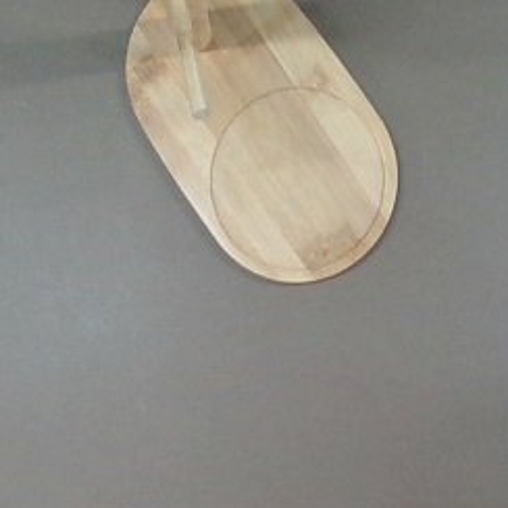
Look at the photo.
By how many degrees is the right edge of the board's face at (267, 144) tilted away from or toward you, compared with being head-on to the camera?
1 degree toward me
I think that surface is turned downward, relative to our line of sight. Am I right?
no
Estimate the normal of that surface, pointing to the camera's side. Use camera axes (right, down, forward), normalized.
(-0.03, -0.10, -0.99)
